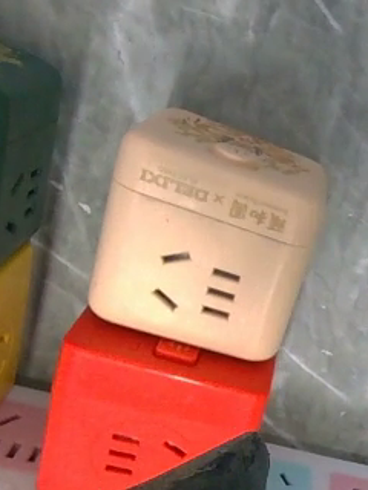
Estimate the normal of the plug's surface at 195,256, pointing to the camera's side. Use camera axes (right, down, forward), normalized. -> x=-0.20, y=0.31, z=-0.93
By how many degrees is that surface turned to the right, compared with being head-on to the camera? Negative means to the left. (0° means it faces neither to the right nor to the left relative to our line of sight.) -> -11
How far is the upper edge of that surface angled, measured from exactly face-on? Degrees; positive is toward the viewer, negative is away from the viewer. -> 19
